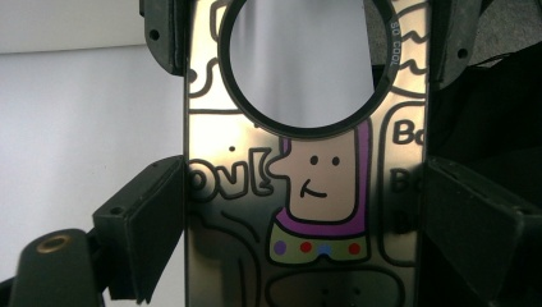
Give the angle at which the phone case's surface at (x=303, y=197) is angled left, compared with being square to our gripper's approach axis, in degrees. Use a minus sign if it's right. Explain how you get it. Normal (right, down, forward): (-0.04, 0.05, -1.00)
Fingers: (0.00, -0.30, 0.95)
Result: 2
